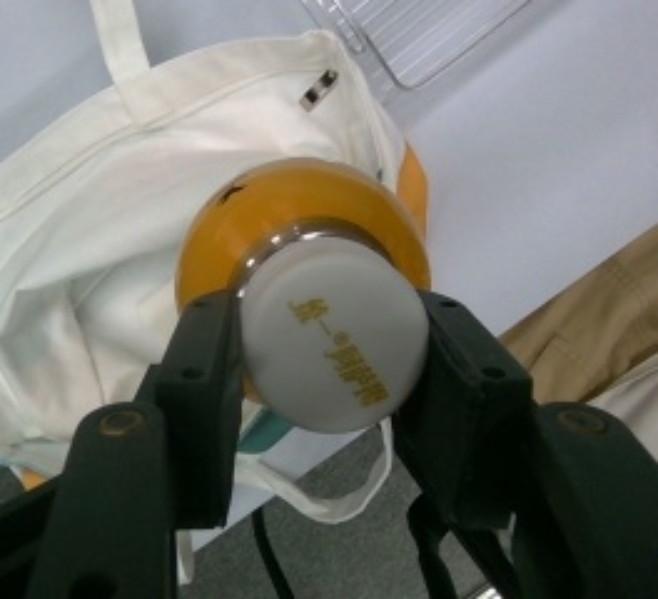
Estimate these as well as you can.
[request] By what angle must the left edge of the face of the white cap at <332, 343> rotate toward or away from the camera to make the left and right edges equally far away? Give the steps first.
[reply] Normal (right, down, forward): [0.08, 0.21, -0.97]
Result: turn it away from the camera by 5 degrees
